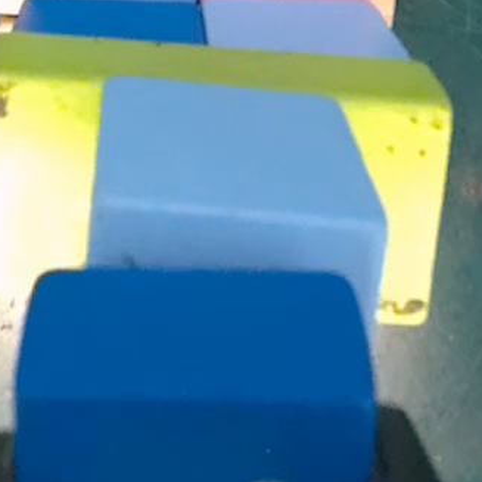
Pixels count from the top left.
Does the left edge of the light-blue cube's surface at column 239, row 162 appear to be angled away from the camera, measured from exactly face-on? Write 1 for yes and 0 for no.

0

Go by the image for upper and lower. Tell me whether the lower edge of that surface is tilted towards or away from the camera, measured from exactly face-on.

Towards

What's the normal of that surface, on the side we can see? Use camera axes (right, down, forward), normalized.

[0.10, -0.80, -0.59]

